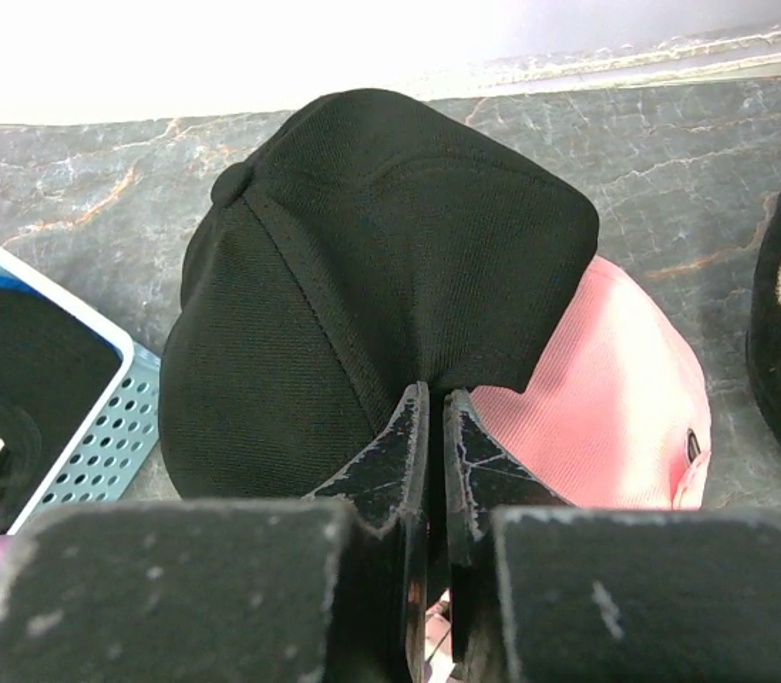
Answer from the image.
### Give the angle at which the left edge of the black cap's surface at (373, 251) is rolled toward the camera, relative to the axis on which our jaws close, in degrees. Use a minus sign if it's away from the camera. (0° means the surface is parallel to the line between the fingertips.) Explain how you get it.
Normal (right, down, forward): x=-0.18, y=-0.36, z=-0.92
Line between the fingertips: x=1.00, y=0.00, z=-0.09
Result: -5

